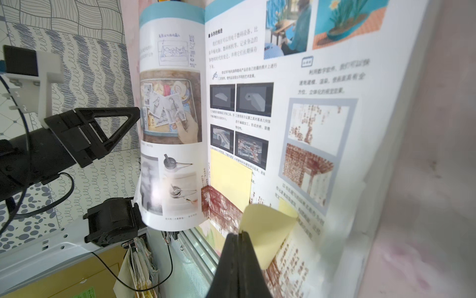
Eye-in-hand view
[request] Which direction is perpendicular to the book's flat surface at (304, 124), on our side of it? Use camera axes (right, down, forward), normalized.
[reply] [-0.75, 0.18, -0.64]
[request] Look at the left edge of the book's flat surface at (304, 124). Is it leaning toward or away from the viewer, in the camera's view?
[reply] Away.
